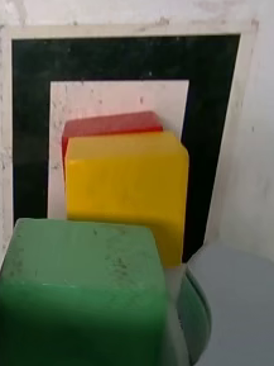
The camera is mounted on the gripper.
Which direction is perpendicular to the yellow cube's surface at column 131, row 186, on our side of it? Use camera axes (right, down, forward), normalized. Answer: [0.09, 0.17, -0.98]
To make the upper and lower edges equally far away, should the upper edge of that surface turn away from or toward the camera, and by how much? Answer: turn it 10 degrees away from the camera
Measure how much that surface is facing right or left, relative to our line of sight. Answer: 5 degrees right
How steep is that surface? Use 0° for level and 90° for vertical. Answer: 5 degrees
